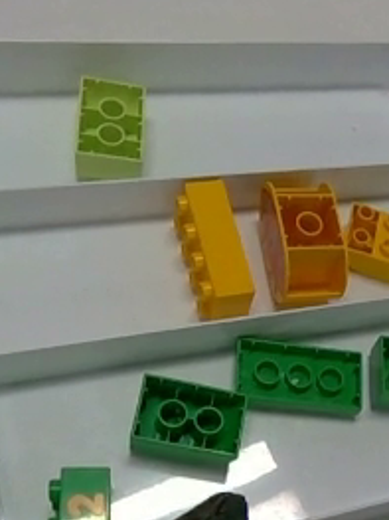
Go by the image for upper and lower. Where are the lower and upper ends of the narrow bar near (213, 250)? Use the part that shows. (232, 318) and (193, 179)
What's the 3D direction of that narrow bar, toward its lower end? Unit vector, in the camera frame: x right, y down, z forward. [0.22, 0.87, -0.45]
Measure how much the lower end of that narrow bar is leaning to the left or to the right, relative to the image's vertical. right by 16°
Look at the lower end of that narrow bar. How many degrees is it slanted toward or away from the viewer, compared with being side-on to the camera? toward by 27°
